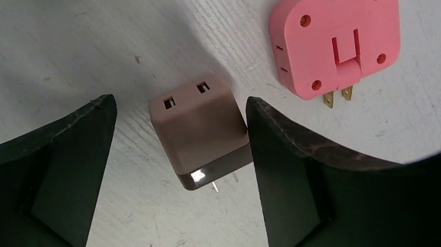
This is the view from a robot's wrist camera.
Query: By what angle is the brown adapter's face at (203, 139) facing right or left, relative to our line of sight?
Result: right by 16 degrees
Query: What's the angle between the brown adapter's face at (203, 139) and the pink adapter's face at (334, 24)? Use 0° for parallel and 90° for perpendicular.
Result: 6 degrees
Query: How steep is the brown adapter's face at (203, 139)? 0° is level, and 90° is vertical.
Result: 6 degrees
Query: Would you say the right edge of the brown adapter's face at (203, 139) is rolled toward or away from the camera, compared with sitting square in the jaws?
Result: away
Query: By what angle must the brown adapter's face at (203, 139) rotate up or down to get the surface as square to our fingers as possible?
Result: turn it down by 37 degrees
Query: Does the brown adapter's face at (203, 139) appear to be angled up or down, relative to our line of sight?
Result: down
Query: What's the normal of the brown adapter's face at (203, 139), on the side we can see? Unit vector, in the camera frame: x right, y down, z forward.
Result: (0.29, 0.39, -0.87)
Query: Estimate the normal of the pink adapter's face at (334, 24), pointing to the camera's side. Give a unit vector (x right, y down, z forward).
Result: (0.31, 0.49, -0.82)
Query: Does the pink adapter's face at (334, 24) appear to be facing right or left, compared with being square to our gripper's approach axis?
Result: right
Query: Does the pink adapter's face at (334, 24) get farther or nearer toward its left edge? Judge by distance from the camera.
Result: nearer
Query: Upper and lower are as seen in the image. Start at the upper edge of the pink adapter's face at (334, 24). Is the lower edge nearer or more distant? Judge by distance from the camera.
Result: more distant
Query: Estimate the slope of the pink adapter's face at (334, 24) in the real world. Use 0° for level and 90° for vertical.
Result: 1 degree
